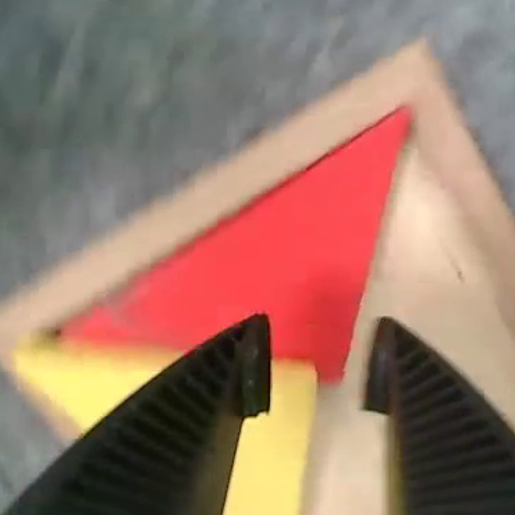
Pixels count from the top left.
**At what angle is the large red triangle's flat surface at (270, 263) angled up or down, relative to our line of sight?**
17 deg down.

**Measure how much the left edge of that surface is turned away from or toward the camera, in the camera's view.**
1 deg toward.

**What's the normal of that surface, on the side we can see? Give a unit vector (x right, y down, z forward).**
x=0.00, y=0.29, z=-0.96

